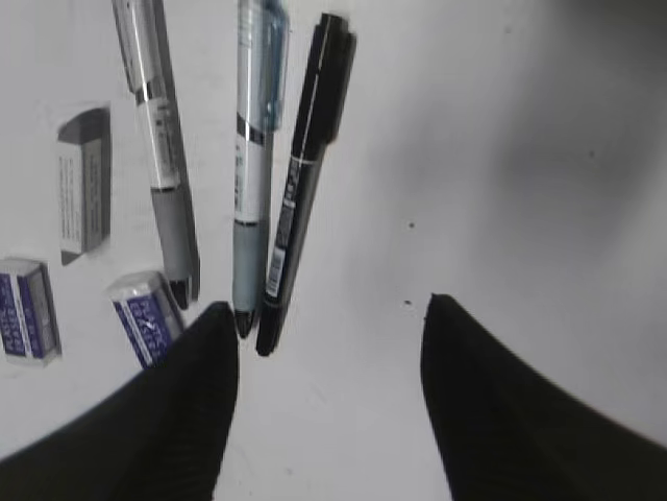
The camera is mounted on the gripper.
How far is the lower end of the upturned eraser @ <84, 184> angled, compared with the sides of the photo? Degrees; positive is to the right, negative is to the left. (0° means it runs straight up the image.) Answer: -1
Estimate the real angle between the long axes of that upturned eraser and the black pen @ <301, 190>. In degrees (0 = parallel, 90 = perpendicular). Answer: 4°.
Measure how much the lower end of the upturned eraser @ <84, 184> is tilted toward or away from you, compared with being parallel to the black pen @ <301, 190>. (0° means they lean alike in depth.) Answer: Toward me by 4°.
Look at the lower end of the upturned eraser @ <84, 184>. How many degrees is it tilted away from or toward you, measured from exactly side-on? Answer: Away from me by 20°.
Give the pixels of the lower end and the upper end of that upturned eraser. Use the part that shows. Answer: <82, 265> and <86, 102>
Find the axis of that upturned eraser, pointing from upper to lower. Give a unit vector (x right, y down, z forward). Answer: [-0.20, 0.90, 0.39]
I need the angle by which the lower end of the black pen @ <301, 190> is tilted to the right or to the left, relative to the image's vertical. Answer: To the left by 13°.
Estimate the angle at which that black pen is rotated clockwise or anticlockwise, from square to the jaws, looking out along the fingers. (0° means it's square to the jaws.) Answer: Clockwise by 13°.
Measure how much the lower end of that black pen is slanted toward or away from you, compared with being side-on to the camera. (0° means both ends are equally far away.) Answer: Away from me by 23°.
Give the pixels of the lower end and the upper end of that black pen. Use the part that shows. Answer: <263, 356> and <340, 16>
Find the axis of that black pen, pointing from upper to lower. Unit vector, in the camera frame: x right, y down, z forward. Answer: [-0.23, 0.87, 0.44]
